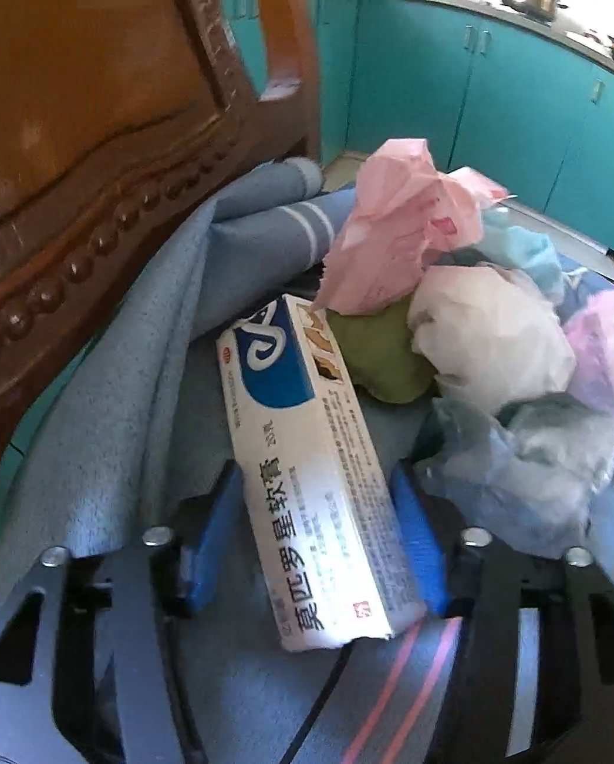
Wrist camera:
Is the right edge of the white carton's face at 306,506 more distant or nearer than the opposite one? Nearer.
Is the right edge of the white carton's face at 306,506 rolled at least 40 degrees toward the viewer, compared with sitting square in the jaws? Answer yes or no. No.
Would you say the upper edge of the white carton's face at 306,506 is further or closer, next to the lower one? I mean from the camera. Further.
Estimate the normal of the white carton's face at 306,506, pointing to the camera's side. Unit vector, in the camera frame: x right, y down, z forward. x=-0.40, y=-0.46, z=-0.79
